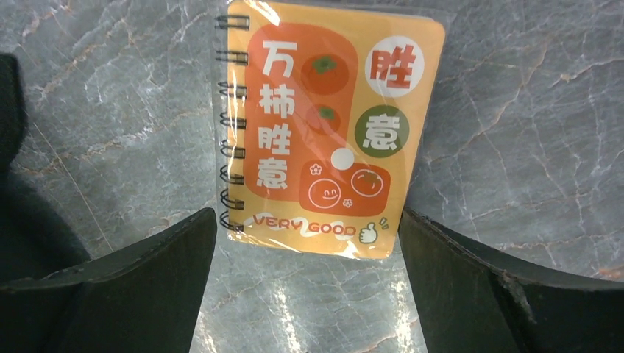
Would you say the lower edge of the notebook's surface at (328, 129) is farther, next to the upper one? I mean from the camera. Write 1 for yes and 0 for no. 1
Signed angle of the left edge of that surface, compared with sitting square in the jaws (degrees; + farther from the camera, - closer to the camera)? 3
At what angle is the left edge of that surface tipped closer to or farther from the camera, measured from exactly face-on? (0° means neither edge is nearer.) 0 deg
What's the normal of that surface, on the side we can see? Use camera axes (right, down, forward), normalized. [-0.05, 0.34, -0.94]
